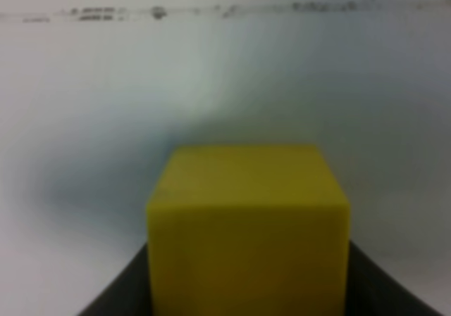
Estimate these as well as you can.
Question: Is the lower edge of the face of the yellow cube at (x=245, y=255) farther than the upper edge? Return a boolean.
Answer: true

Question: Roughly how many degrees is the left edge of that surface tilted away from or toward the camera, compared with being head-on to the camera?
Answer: 0°

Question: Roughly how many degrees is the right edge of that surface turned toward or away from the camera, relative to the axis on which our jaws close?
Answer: toward by 4°

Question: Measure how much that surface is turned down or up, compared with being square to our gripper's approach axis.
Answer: up by 7°

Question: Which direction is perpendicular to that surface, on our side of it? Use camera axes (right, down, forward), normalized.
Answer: x=-0.04, y=0.30, z=-0.95

